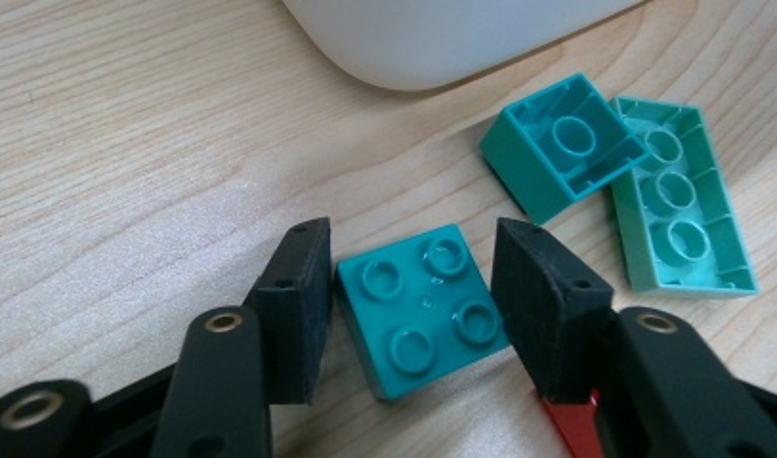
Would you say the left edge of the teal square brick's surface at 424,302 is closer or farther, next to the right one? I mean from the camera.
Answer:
closer
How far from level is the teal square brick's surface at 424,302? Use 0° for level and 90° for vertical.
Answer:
1°
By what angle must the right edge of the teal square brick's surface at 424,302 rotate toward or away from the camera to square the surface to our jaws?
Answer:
turn it toward the camera by 10°
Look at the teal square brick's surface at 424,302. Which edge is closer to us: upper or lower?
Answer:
lower
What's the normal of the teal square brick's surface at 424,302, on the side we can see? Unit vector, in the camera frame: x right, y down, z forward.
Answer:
[0.20, -0.37, -0.91]
